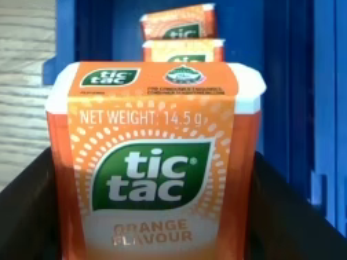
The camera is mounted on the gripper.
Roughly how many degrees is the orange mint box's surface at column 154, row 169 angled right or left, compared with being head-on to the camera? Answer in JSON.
{"direction": "right", "degrees": 1}

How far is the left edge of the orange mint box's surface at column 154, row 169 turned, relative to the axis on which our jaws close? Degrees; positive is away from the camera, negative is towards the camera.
-4

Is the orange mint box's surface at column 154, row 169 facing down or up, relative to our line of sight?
Down.

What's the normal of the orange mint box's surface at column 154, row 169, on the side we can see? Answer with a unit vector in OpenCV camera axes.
[0.05, 0.48, -0.88]

